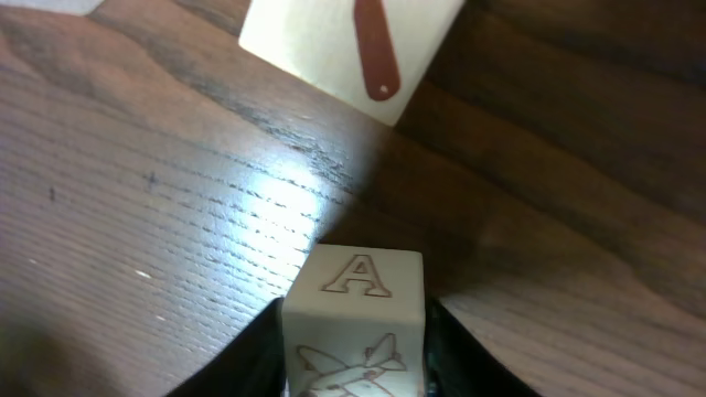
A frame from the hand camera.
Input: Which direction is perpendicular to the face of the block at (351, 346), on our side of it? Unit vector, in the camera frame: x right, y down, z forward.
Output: (-0.08, 0.29, -0.95)
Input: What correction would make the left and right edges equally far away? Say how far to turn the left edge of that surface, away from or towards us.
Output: Turn it 6° towards us
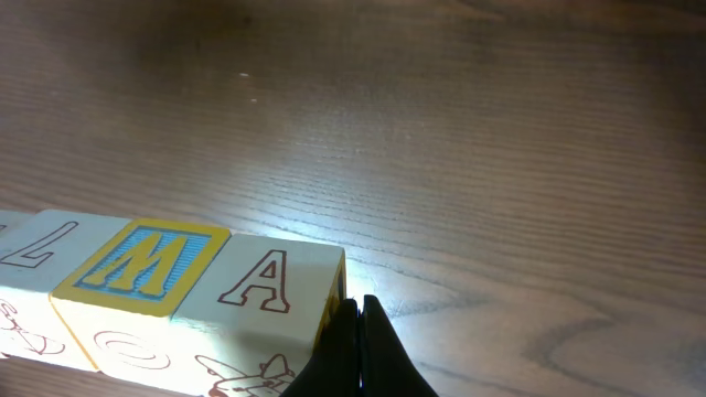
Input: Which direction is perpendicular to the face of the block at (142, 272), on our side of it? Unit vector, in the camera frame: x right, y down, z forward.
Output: (-0.05, -0.81, -0.58)
